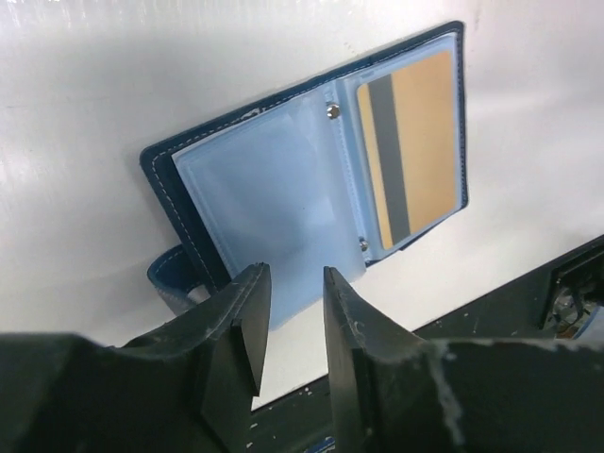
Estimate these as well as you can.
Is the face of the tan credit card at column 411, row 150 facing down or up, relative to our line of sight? Down
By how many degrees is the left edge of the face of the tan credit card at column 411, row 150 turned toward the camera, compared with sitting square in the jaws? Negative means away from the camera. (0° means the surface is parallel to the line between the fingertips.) 31
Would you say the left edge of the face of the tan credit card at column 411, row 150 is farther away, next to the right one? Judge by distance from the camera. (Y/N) N
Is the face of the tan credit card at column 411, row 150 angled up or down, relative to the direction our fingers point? Up
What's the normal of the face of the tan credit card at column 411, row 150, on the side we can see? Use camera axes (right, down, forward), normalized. (0.49, 0.35, -0.80)
